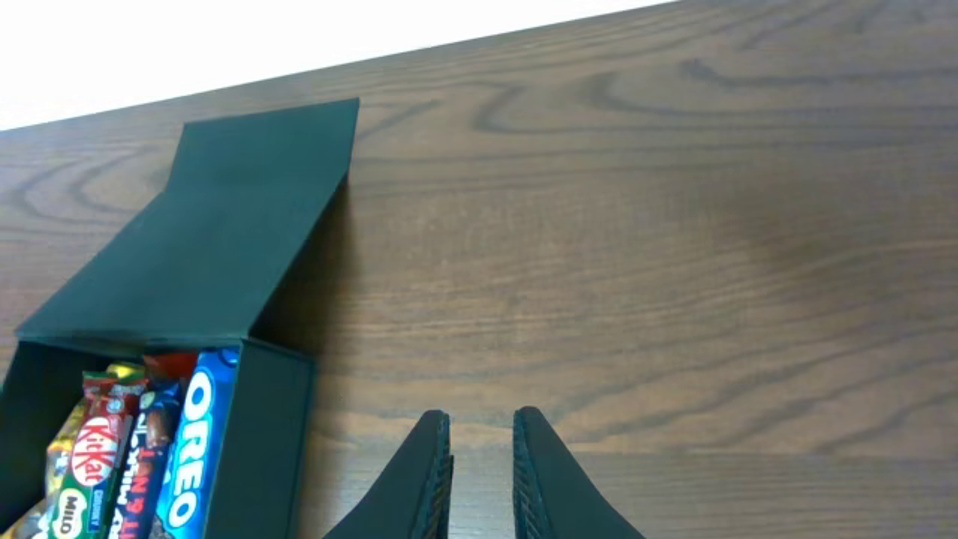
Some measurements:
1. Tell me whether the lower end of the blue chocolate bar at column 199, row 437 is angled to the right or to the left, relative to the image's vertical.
Left
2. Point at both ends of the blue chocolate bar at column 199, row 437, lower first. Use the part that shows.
column 175, row 538 and column 219, row 348
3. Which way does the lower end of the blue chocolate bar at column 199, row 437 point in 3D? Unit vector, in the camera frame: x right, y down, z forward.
(-0.01, 0.91, -0.42)
